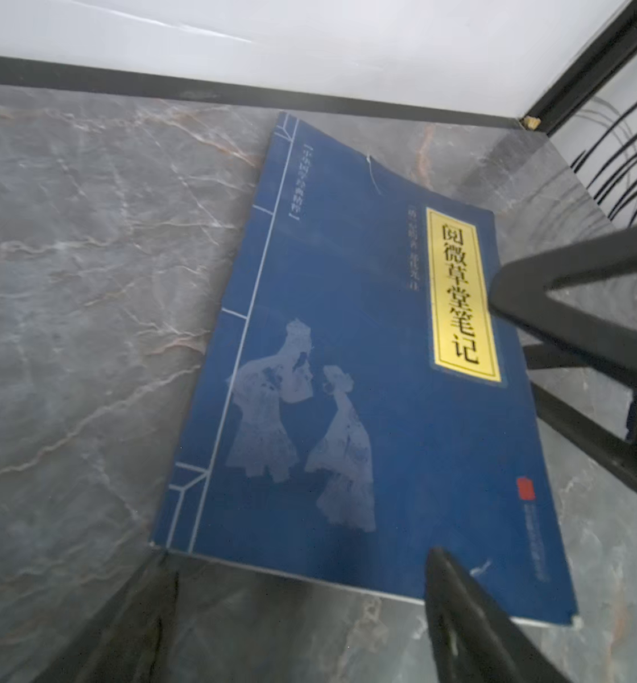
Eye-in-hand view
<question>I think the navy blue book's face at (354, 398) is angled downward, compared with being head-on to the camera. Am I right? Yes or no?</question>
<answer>no</answer>
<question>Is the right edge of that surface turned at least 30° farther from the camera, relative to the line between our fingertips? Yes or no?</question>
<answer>no</answer>
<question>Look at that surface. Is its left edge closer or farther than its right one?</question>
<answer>closer</answer>
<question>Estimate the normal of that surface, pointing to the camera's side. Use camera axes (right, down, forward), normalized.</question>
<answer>(0.36, -0.48, -0.80)</answer>
